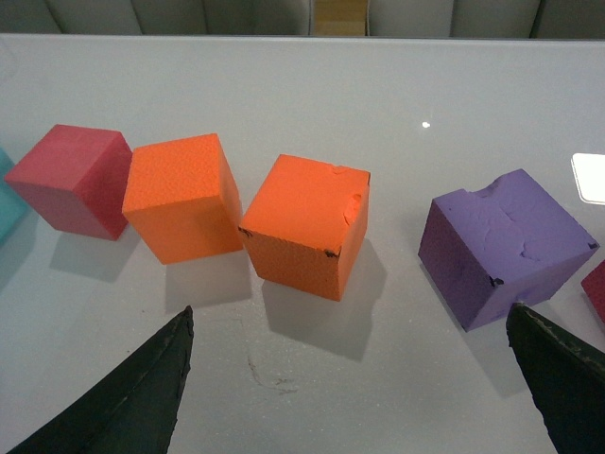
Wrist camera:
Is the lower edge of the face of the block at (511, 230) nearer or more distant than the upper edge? nearer
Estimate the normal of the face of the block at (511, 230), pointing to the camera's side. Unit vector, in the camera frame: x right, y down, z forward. x=-0.14, y=-0.59, z=-0.80
